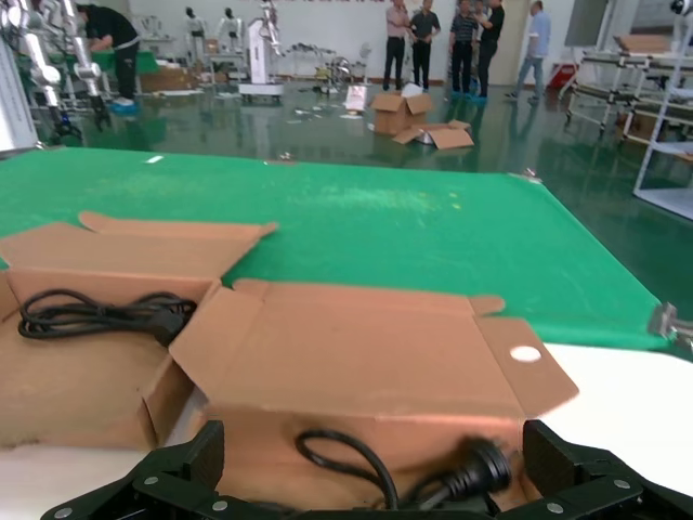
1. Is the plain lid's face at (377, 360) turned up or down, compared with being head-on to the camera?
Up.
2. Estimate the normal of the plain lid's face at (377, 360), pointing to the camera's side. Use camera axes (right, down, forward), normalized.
[0.05, -0.93, -0.36]
